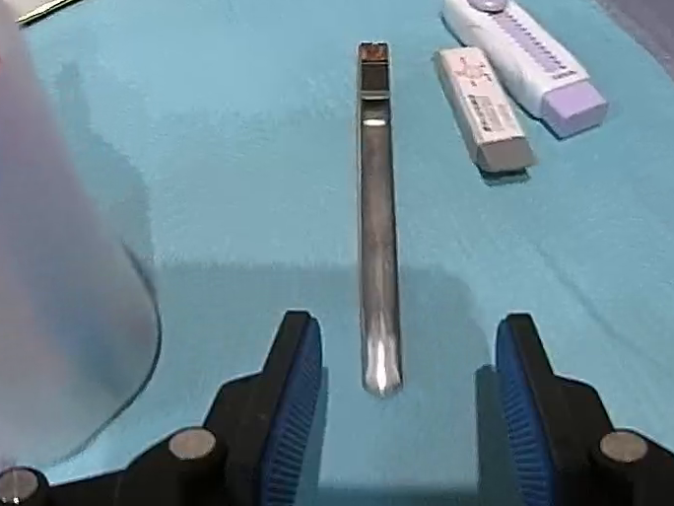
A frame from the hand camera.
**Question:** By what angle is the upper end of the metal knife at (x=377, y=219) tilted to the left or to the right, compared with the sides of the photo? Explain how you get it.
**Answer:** Ends: upper (x=374, y=41); lower (x=381, y=396)
Result: 1° to the left

